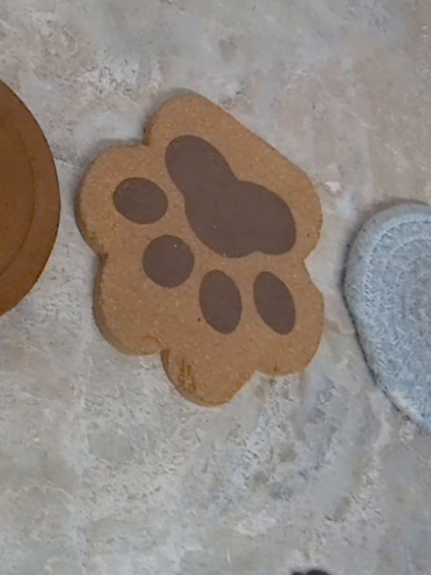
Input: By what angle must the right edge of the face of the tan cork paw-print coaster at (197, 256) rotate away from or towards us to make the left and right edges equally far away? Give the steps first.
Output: Normal (right, down, forward): [0.54, -0.26, -0.80]
Result: Turn it towards us by 33 deg.
